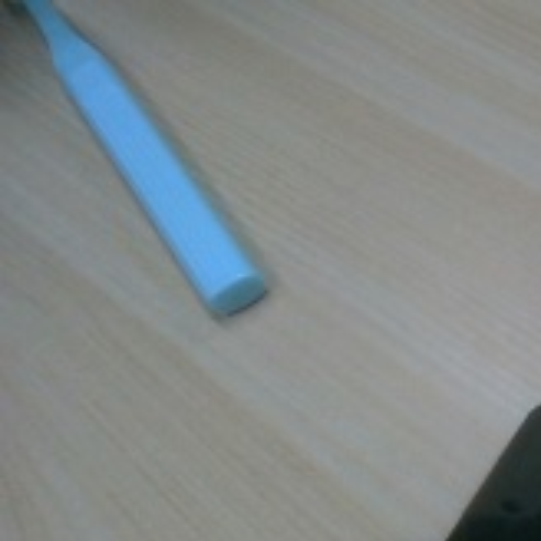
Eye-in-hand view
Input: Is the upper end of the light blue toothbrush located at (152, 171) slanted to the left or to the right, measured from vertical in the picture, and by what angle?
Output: 35 deg to the left
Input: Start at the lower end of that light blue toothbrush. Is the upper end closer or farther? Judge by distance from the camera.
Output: farther
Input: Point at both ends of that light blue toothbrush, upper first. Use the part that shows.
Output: (31, 0) and (244, 306)
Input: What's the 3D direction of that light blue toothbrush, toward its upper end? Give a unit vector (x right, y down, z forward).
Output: x=-0.35, y=-0.57, z=0.74
